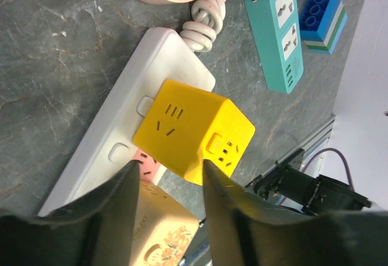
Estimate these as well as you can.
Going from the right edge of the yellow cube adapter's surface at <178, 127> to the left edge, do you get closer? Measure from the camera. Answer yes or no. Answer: no
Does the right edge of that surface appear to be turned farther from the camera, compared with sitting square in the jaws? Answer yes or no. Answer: no
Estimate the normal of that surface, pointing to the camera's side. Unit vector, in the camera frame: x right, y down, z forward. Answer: x=-0.50, y=-0.31, z=-0.81
